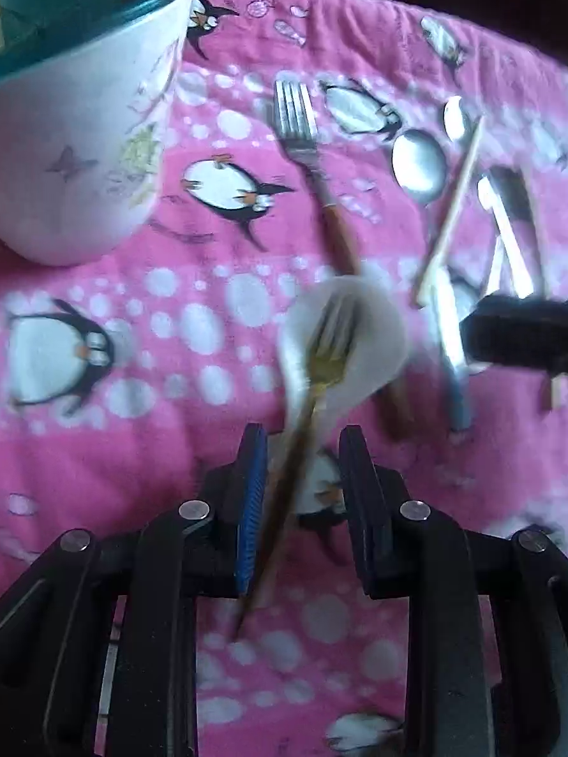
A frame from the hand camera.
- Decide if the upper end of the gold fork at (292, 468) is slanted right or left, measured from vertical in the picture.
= Right
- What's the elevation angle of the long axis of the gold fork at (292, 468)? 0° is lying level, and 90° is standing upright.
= 0 deg
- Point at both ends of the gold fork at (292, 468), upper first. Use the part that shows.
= (345, 294) and (235, 639)
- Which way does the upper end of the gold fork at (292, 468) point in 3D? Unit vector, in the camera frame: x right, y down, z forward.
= (0.31, -0.91, 0.28)
